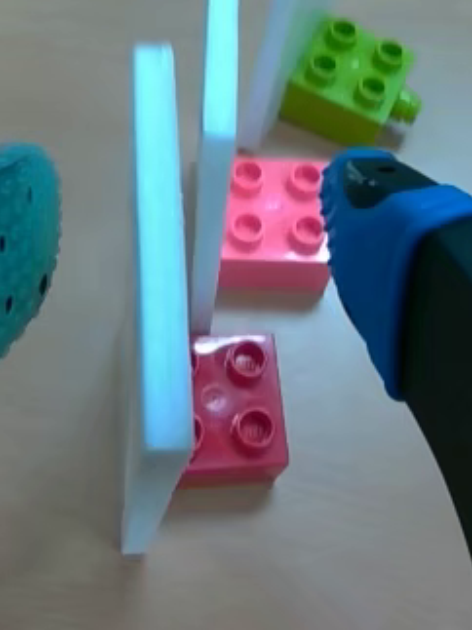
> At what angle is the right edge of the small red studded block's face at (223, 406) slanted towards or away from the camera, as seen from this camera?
away by 3 degrees
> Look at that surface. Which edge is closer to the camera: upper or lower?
lower
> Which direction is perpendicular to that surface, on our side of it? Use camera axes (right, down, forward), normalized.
(0.07, -0.30, -0.95)
